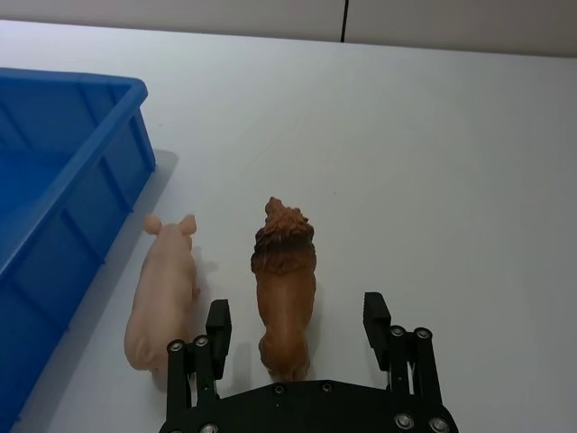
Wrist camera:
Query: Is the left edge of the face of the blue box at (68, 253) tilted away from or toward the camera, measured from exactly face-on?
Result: Toward
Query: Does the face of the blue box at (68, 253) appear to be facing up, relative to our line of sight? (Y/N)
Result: N
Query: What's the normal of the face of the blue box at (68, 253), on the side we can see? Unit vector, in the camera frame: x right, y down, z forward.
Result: x=0.99, y=0.15, z=0.00
